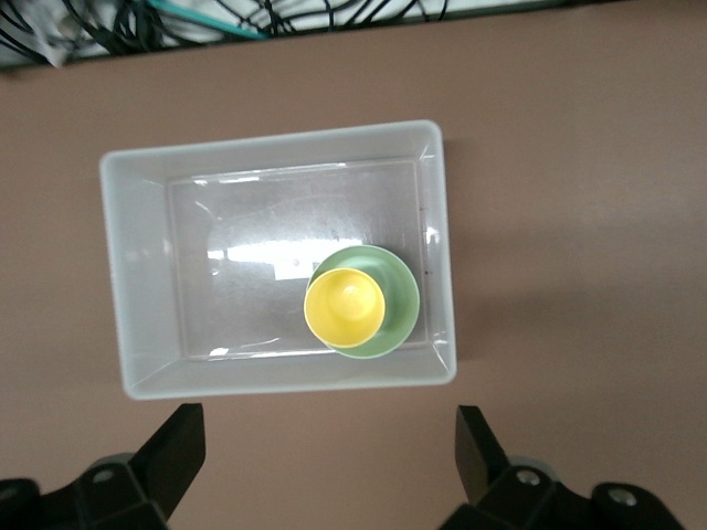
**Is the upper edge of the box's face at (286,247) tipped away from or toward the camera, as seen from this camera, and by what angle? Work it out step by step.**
Normal (right, down, forward): (-0.07, 0.05, -1.00)
Result: toward by 1 degree

